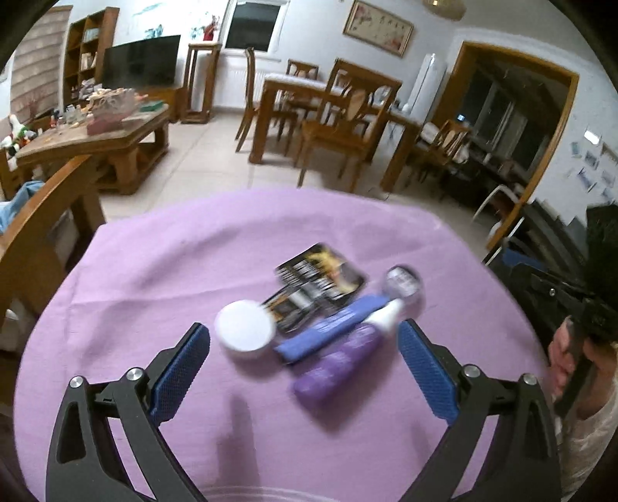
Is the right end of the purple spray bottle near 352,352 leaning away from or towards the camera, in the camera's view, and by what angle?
Away by 39 degrees

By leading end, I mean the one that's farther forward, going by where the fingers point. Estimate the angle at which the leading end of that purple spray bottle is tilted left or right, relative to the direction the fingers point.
Right by 46 degrees

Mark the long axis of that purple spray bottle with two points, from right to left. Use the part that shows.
402,300 and 298,400

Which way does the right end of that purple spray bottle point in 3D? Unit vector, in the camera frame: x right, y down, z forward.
[0.69, -0.31, 0.65]

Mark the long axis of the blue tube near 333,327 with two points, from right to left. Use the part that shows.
385,292 and 279,358

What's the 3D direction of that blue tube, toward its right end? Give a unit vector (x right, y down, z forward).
[0.77, -0.28, 0.57]

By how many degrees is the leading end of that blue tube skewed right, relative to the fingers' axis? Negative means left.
53

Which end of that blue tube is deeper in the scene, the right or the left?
Right

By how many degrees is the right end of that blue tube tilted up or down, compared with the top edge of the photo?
Up by 32 degrees

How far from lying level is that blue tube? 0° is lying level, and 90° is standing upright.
1 degree

